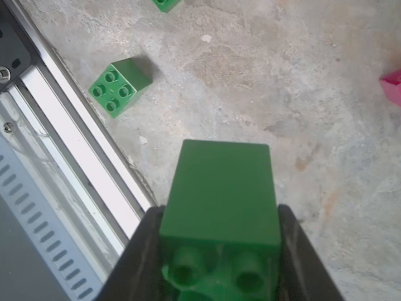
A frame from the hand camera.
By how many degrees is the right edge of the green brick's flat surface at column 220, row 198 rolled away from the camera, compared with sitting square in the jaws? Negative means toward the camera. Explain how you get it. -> Normal (right, down, forward): x=-0.02, y=-0.81, z=-0.59
Line between the fingertips: x=1.00, y=0.02, z=-0.05
Result: 0
